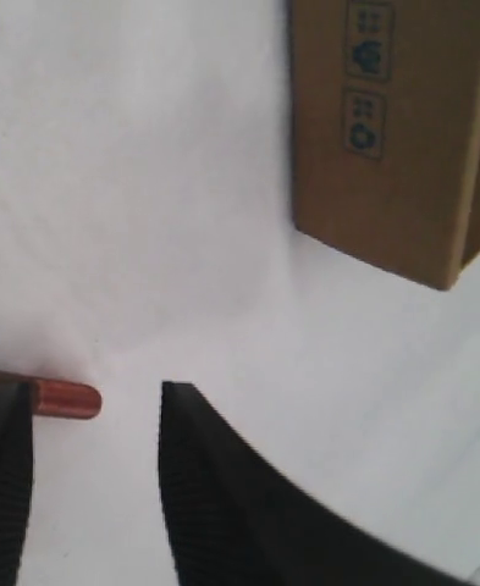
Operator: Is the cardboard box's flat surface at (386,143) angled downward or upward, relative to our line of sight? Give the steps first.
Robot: Normal (right, down, forward): (-0.67, 0.48, -0.56)
Result: Down
